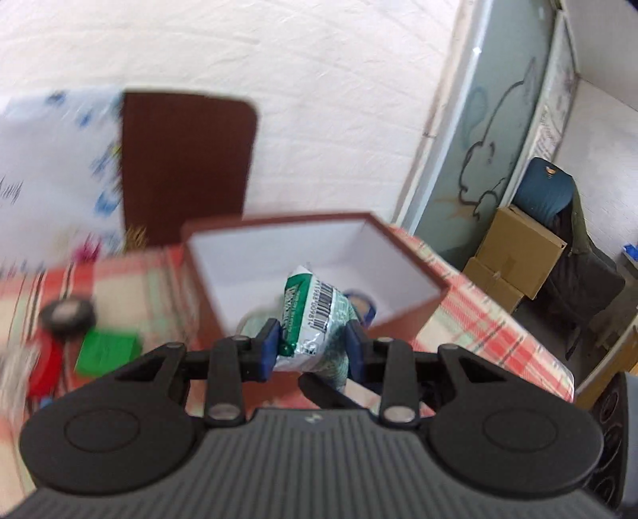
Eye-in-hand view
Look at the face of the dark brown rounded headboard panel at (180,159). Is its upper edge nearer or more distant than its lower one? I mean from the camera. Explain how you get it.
Normal (right, down, forward): [0.60, 0.52, -0.61]
Result: nearer
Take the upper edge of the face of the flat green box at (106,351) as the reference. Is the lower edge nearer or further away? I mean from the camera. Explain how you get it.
Normal (right, down, forward): [0.23, -0.81, -0.54]
Result: nearer
